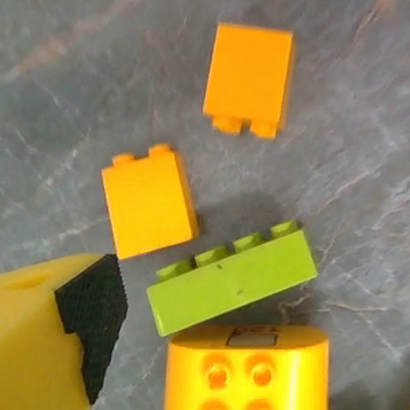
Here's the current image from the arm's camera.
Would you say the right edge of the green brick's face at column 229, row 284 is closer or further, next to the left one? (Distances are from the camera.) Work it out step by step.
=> Normal (right, down, forward): [-0.22, 0.00, -0.97]
Result: Closer.
